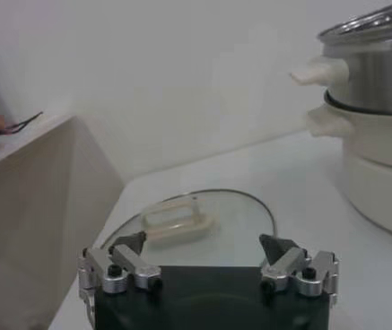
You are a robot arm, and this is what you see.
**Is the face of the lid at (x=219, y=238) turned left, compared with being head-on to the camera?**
yes

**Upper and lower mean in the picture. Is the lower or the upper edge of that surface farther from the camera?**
upper

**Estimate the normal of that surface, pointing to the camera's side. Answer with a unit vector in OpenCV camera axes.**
(-0.29, -0.87, -0.39)

